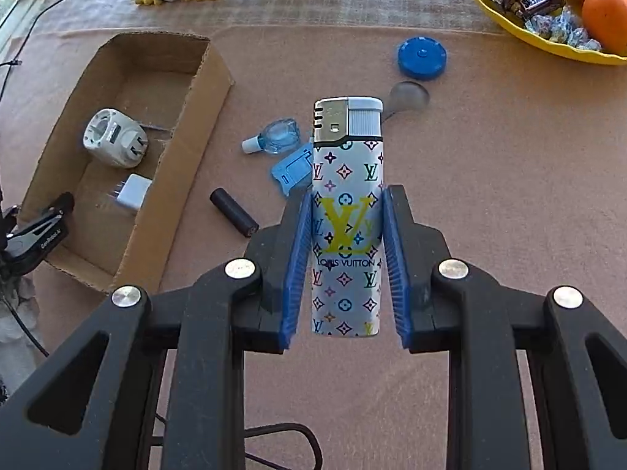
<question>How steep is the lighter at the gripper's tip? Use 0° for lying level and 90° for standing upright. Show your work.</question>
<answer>Ends: lower 348,336; upper 351,96
Axis, upper to lower (right, down, forward): [-0.01, 0.98, 0.19]
Up: [-0.19, -0.22, -0.96]
Result: 23 degrees</answer>
